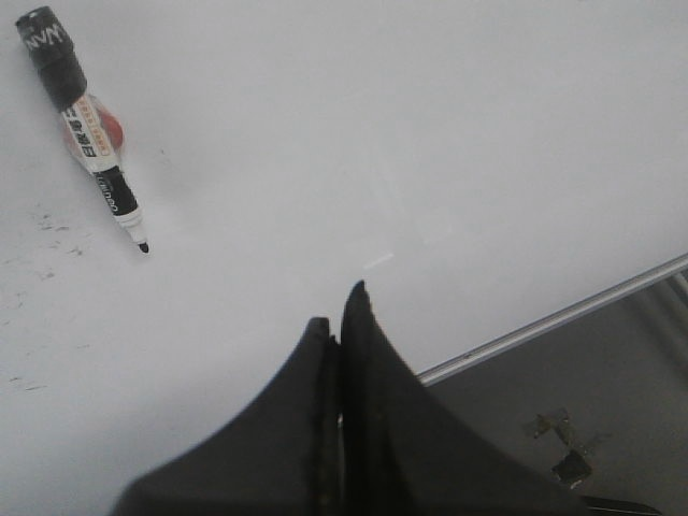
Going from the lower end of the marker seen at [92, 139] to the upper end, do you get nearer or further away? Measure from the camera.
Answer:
nearer
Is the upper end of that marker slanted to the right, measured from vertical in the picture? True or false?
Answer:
false
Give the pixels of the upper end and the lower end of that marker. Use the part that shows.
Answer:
[32, 9] and [145, 252]
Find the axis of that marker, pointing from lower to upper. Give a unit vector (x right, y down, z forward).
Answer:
x=-0.18, y=-0.81, z=-0.56
